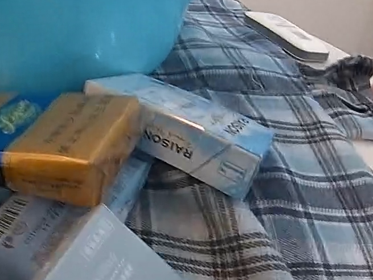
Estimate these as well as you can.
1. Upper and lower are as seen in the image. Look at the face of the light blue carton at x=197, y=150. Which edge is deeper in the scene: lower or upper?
lower
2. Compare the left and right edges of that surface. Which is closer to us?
right
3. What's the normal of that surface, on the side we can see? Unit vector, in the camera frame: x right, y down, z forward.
[-0.32, 0.16, -0.93]
